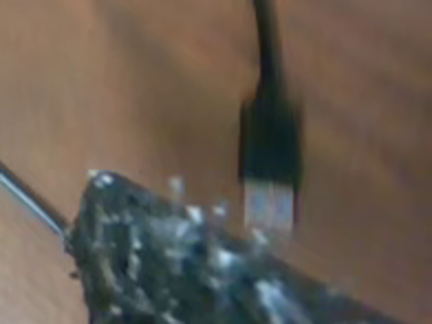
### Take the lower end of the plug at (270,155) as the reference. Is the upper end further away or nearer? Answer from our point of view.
further away

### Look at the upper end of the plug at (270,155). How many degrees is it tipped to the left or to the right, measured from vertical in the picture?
to the right by 1 degree

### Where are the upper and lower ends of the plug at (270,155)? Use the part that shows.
(271,80) and (269,232)

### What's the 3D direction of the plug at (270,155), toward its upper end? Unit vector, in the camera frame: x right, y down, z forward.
(0.08, -0.98, 0.18)

